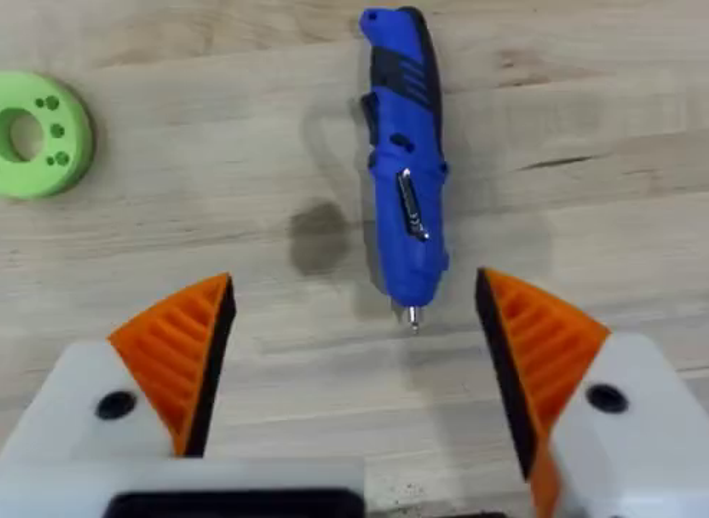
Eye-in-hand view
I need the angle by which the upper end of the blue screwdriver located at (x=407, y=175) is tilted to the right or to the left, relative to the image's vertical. 3° to the left
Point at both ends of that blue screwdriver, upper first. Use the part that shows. (x=397, y=5) and (x=416, y=331)
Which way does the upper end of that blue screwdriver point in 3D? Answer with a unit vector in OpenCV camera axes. [-0.07, -0.99, -0.11]
